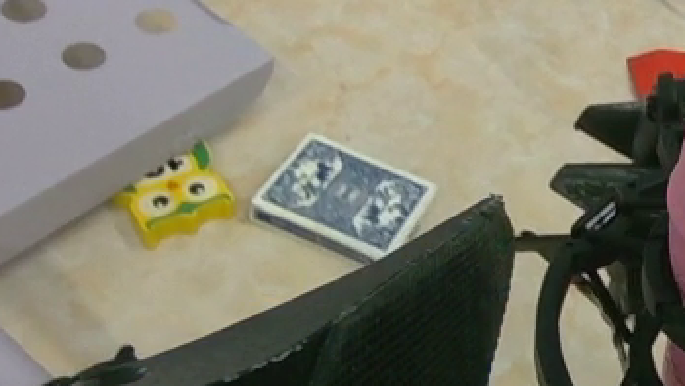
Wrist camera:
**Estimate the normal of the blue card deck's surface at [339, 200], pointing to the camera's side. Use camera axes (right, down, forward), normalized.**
x=0.03, y=-0.57, z=-0.82

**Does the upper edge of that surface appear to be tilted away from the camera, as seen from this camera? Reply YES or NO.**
YES

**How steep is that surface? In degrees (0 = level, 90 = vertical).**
1 degree.

